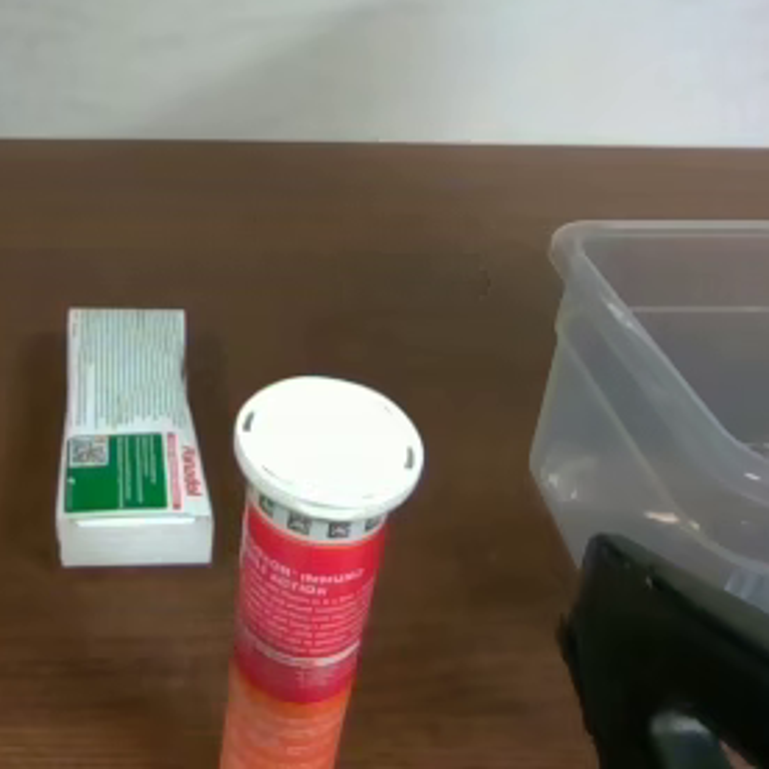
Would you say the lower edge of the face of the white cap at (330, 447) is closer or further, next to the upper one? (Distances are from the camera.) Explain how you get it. Normal (right, down, forward): (0.19, -0.70, -0.69)
Result: closer
